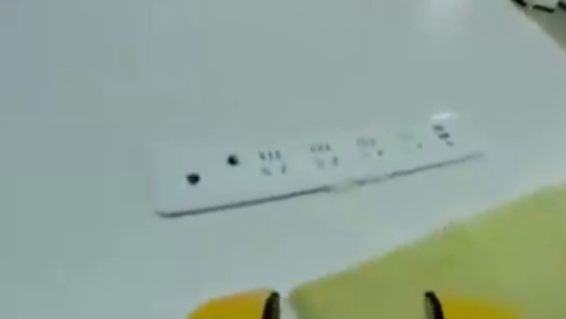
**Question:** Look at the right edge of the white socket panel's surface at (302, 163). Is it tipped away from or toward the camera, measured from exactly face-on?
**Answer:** away from the camera

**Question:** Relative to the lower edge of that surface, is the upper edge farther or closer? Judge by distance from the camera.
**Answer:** farther

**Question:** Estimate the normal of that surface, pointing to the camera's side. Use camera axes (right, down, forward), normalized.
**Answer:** x=0.11, y=-0.63, z=-0.77

